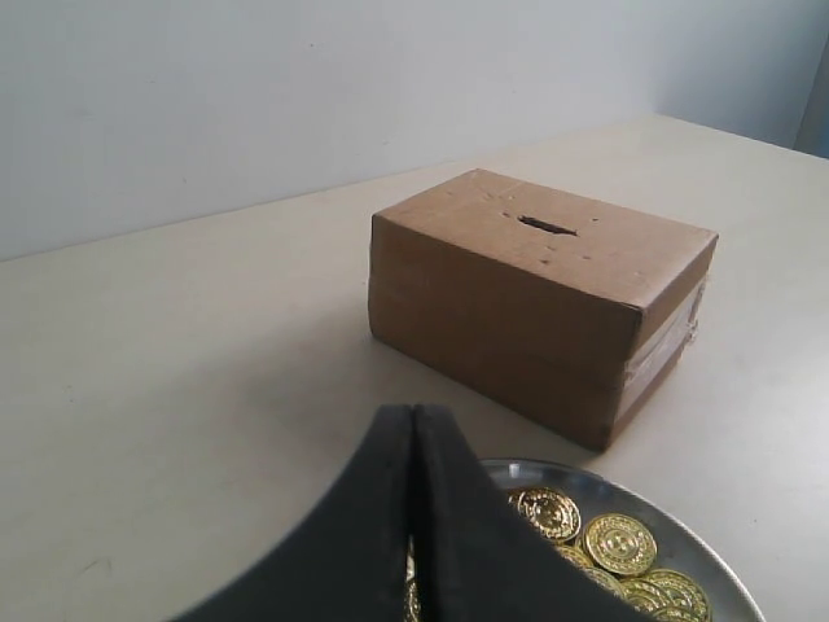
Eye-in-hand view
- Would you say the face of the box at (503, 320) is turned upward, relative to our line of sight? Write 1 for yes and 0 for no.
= 0
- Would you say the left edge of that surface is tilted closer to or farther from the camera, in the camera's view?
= Farther from the camera.
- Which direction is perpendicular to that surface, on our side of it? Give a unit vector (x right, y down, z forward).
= (-0.63, 0.42, -0.65)
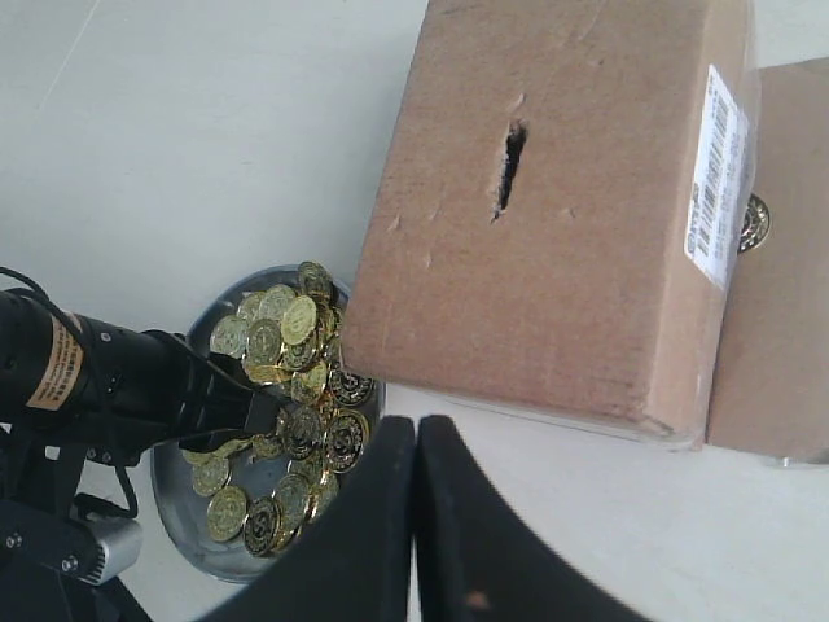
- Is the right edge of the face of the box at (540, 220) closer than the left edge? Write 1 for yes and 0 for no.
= 1
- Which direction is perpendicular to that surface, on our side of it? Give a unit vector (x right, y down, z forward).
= (-0.51, -0.29, -0.81)
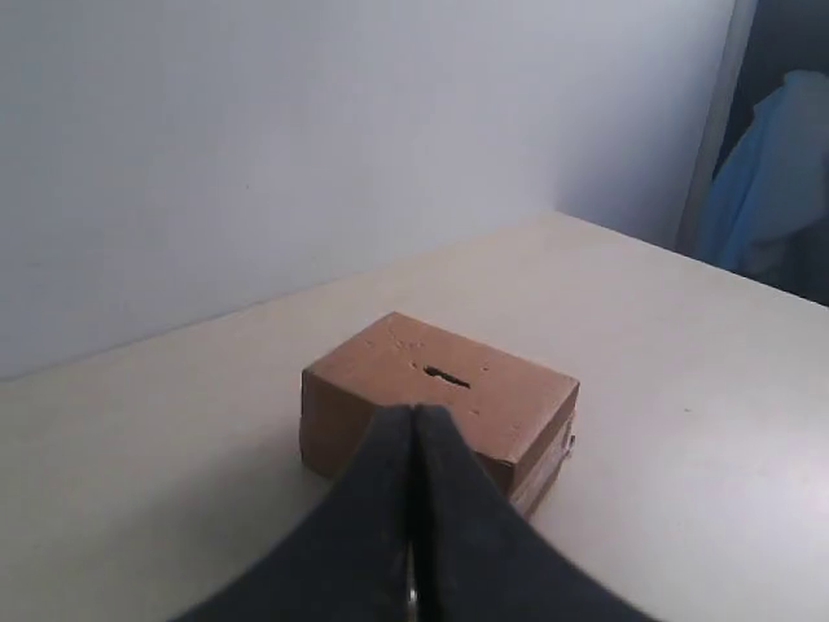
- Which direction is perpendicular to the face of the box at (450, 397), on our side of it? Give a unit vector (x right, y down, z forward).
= (0.04, -0.88, -0.48)
